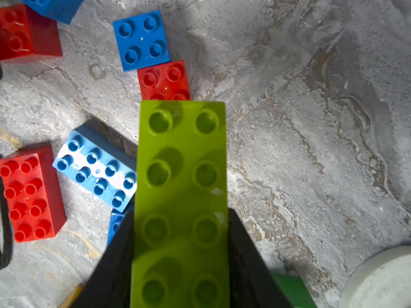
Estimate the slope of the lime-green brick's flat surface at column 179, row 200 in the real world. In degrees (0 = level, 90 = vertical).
12 deg

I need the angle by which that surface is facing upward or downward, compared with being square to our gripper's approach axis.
34 deg up

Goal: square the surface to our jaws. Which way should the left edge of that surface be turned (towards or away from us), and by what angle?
turn it 2 deg away from us

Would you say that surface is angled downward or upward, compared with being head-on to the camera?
down

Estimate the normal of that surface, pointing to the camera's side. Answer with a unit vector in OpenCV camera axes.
(0.12, 0.12, -0.99)

